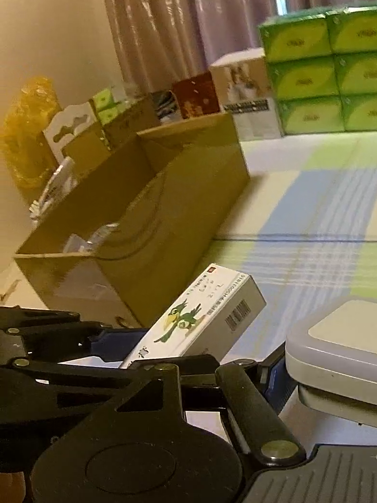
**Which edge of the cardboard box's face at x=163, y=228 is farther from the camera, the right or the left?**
Right.

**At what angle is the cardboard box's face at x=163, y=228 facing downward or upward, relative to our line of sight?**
Up by 2 degrees.

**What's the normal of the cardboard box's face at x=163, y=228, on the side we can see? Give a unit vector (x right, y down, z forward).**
x=0.80, y=0.00, z=-0.59

